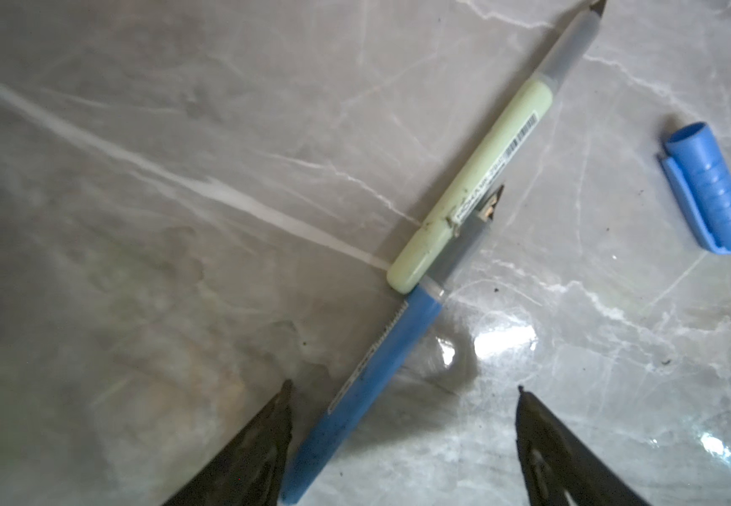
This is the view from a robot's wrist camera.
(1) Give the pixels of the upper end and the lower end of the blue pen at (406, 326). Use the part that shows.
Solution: (503, 187) and (283, 502)
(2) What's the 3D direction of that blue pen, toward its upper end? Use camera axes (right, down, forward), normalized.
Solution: x=0.61, y=-0.79, z=0.01
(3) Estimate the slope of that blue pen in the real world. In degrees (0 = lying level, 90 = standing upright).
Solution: 3°
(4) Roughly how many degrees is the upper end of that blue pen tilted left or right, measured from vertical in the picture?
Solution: right by 35°
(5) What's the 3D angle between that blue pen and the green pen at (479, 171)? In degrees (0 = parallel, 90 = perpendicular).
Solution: 7°
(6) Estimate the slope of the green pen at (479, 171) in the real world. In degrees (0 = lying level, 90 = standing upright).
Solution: 4°
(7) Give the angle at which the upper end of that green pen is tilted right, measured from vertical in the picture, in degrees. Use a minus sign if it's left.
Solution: 36
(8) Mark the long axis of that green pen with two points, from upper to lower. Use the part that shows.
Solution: (605, 0) and (393, 288)
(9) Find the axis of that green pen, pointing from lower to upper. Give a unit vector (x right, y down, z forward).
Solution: x=0.61, y=-0.78, z=-0.12
